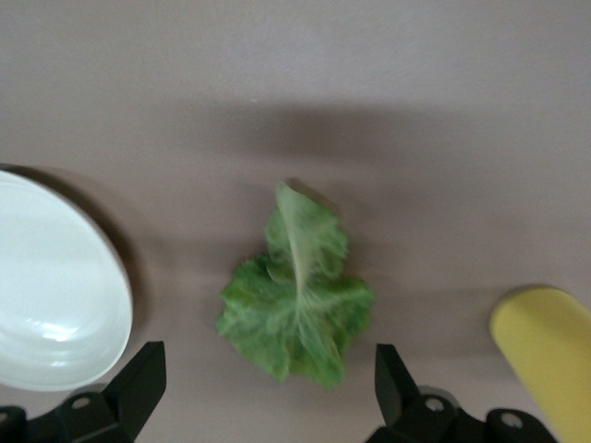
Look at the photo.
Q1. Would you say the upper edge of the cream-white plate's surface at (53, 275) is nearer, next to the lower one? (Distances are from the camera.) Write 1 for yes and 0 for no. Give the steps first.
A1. Normal (right, down, forward): (-0.11, 0.36, -0.92)
Result: 1

